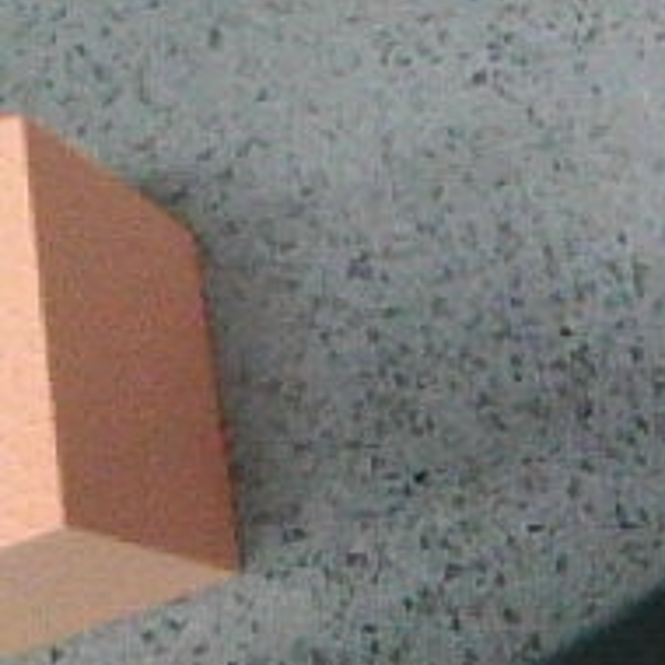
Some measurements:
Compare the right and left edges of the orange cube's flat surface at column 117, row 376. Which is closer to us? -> left
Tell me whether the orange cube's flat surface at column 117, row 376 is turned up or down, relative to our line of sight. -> up
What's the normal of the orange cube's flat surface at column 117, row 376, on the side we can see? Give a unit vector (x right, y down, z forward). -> x=0.92, y=-0.29, z=-0.25
